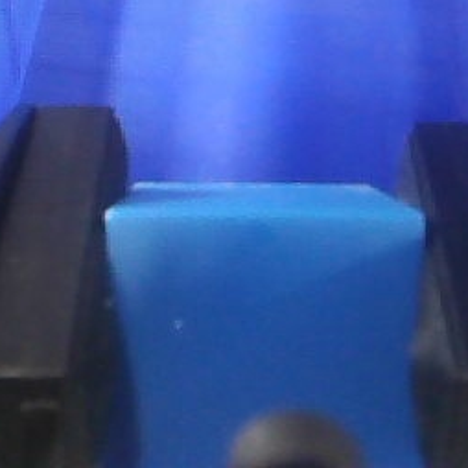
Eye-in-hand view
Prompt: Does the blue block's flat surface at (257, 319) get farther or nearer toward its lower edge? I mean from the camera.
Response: farther

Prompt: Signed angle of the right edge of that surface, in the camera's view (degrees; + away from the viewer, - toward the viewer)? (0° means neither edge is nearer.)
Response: 2

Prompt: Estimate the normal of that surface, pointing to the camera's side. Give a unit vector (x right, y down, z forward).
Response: [0.02, 0.37, -0.93]

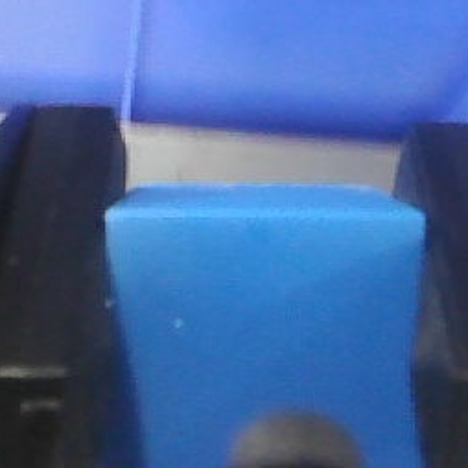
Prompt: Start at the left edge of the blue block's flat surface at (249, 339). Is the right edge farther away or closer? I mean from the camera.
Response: farther away

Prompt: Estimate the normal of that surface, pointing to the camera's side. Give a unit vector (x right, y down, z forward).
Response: [0.18, 0.30, -0.94]

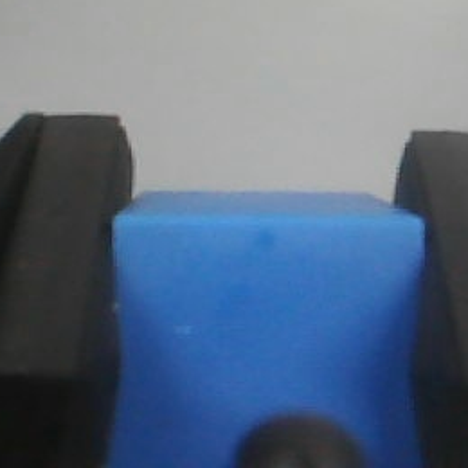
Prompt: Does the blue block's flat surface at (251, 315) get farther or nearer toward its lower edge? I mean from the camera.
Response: farther

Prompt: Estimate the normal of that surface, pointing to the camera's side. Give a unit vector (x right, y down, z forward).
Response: [-0.06, 0.16, -0.98]

